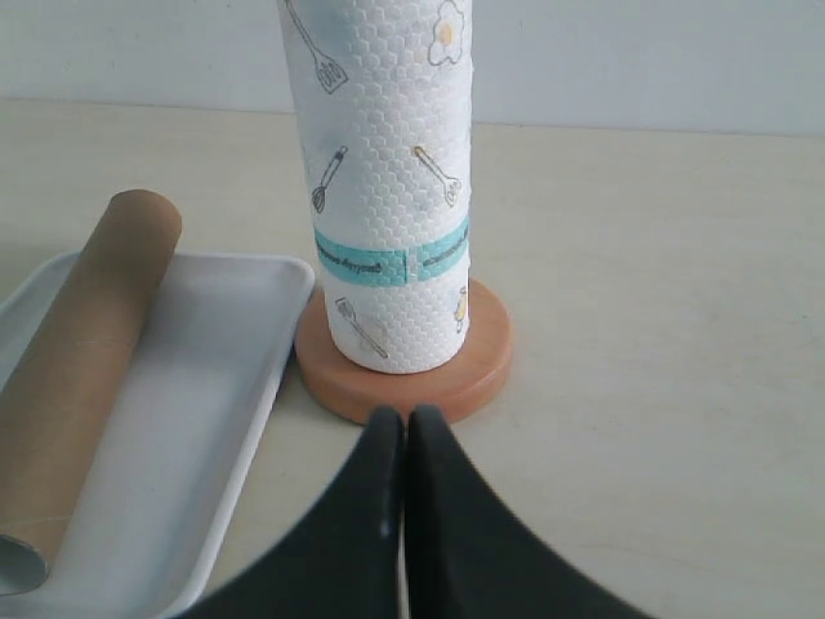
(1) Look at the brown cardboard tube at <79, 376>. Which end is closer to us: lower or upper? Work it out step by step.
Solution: Ends: upper <143, 188>; lower <6, 594>
Axis, lower to upper (right, down, forward): [-0.11, -0.71, 0.69]
Result: lower
